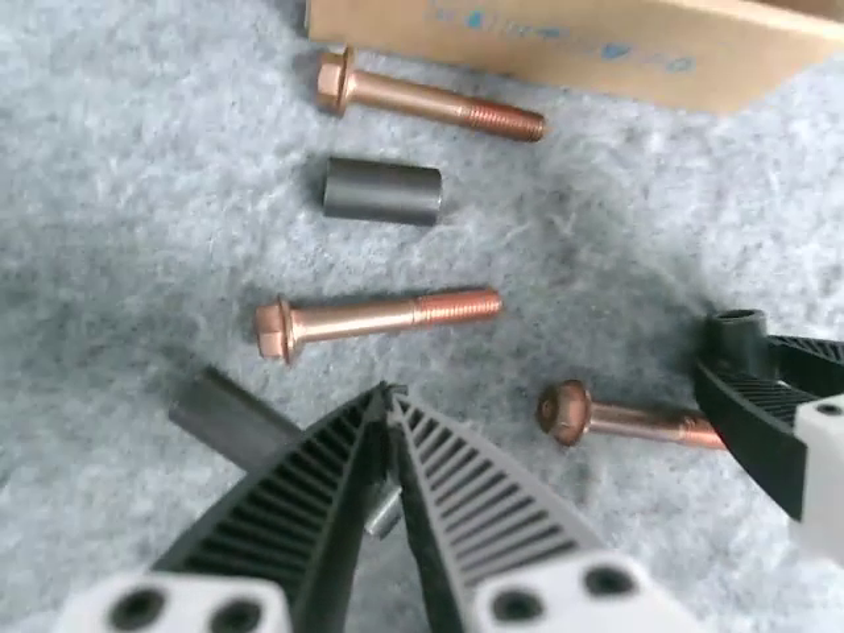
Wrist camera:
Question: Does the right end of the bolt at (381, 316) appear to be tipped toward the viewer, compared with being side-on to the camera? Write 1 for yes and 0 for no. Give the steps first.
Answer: Ends: right (501, 300); left (256, 334)
Axis, left to right (right, down, forward): [0.96, -0.14, 0.26]
Result: 0

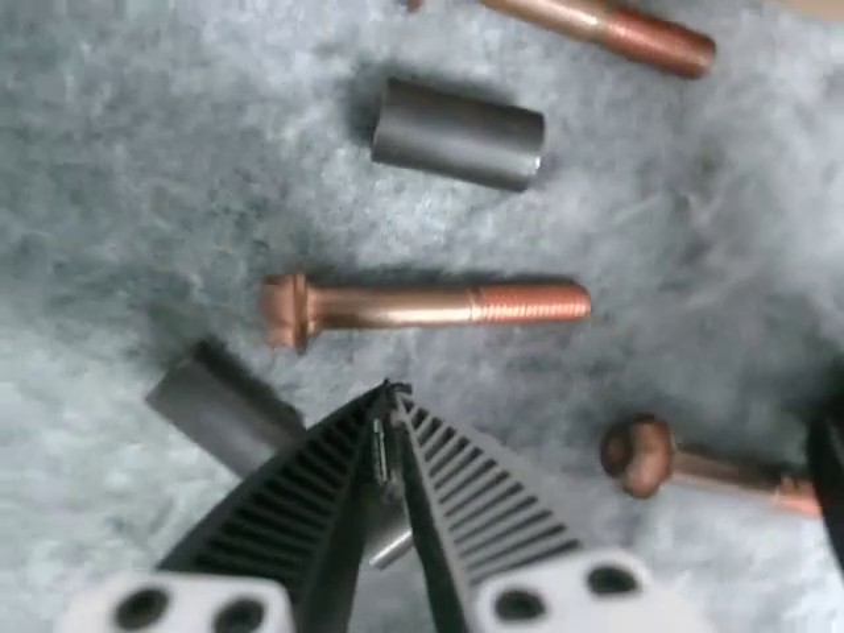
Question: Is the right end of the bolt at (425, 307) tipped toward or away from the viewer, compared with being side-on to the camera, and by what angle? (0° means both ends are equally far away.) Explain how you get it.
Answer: Ends: right (590, 300); left (261, 313)
Axis, left to right (right, down, forward): [0.99, -0.04, 0.11]
Result: Away by 7°.

